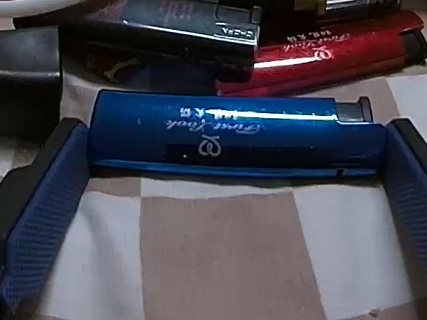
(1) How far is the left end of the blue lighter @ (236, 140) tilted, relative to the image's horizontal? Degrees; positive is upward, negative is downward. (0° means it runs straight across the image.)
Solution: 3
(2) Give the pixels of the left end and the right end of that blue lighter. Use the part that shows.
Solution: (87, 126) and (386, 144)
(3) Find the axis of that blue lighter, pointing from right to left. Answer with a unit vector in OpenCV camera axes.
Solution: [-1.00, -0.07, 0.02]
